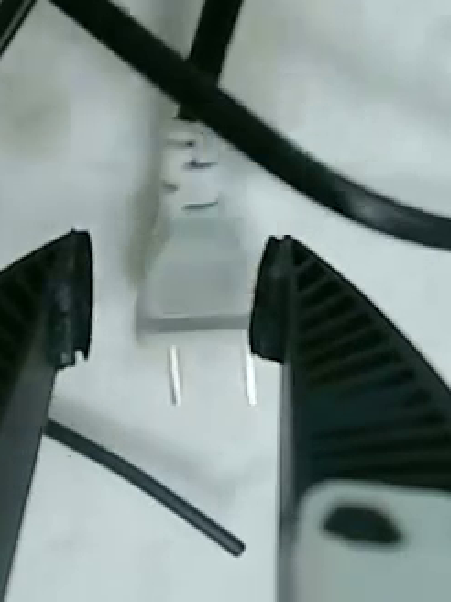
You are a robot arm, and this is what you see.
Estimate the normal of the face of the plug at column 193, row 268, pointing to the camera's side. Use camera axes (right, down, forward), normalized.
x=0.09, y=0.28, z=-0.96
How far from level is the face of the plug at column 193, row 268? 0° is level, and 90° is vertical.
22 deg
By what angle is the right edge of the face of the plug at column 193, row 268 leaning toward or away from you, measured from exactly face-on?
3 deg away
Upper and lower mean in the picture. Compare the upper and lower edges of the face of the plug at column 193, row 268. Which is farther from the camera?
lower
